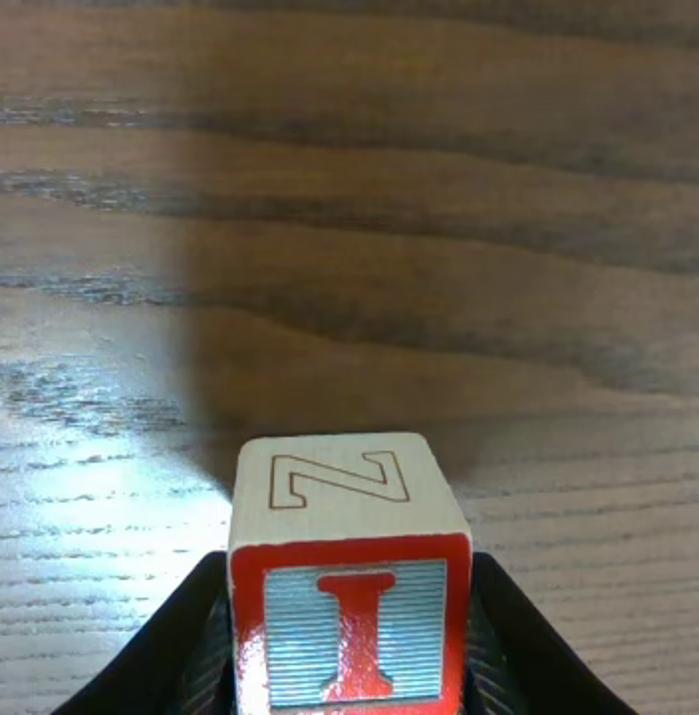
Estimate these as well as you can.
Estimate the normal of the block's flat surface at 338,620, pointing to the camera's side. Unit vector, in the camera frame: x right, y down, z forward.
[0.11, 0.25, -0.96]
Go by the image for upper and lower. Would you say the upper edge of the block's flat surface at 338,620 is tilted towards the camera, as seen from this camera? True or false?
true
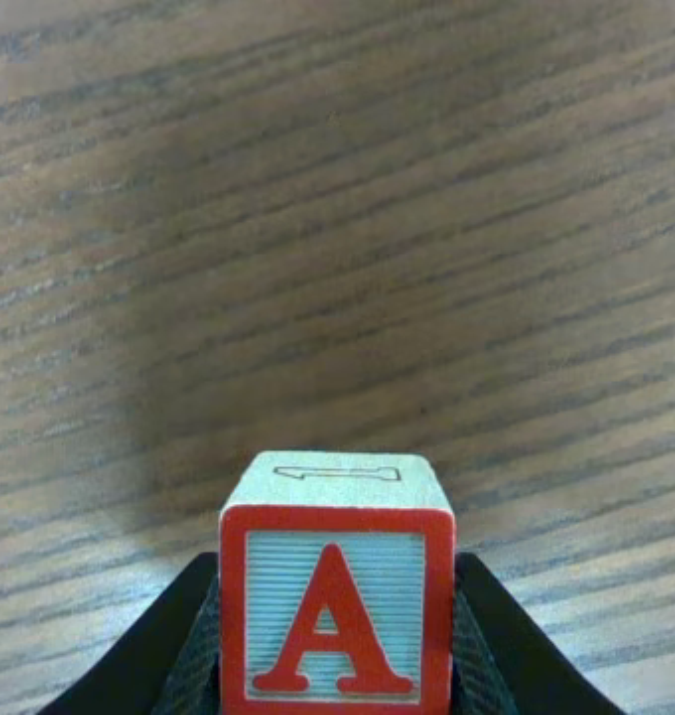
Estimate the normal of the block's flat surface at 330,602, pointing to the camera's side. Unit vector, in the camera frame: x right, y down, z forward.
[0.00, -0.05, -1.00]
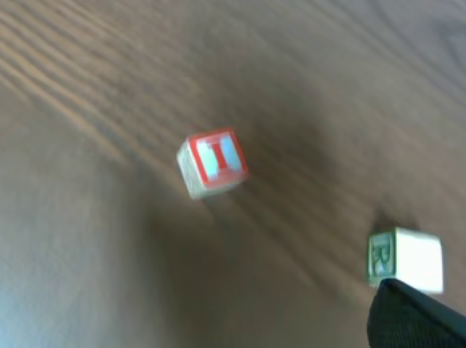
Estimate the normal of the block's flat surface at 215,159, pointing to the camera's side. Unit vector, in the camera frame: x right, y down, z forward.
[0.33, -0.26, -0.91]
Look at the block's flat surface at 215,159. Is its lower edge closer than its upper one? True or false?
true
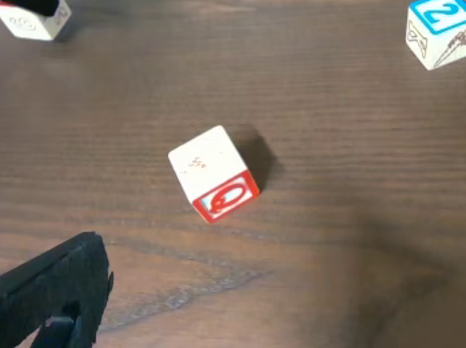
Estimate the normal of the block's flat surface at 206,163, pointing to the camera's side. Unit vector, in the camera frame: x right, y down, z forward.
[-0.25, -0.45, -0.86]
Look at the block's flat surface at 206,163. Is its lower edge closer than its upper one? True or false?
true
